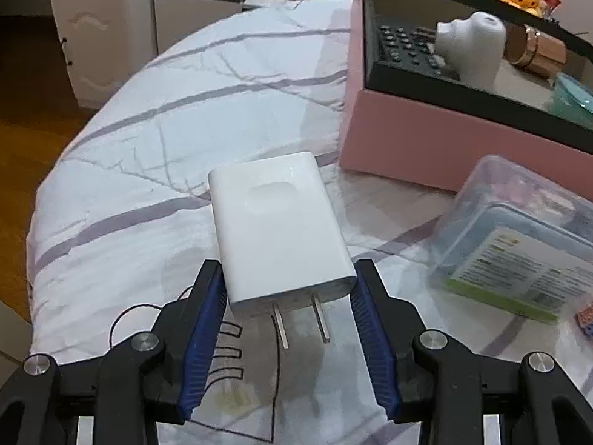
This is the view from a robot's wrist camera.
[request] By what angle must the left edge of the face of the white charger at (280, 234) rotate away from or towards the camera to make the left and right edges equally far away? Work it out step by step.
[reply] Normal (right, down, forward): (0.03, -0.54, -0.84)
Result: 0°.
